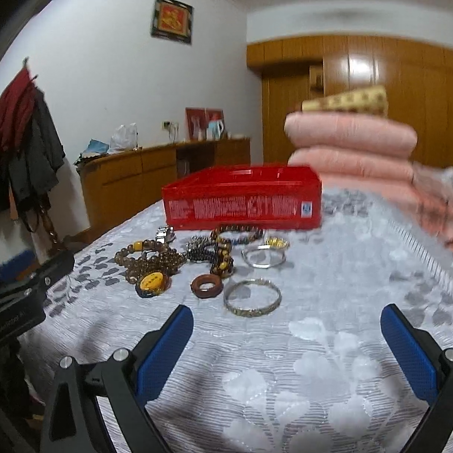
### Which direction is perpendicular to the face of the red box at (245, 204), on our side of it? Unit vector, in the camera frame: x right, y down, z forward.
x=-0.25, y=0.35, z=-0.90

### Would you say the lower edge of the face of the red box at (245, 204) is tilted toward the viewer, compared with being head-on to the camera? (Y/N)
N

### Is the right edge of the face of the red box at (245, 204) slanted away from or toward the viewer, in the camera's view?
Toward the viewer.

